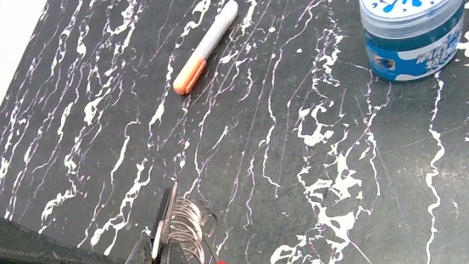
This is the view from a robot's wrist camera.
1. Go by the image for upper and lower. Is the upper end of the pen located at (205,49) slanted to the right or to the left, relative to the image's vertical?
to the right
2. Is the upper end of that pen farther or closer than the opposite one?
farther
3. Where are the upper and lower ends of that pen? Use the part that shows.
(235,1) and (177,93)
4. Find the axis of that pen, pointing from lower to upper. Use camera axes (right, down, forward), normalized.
[0.50, -0.82, 0.30]
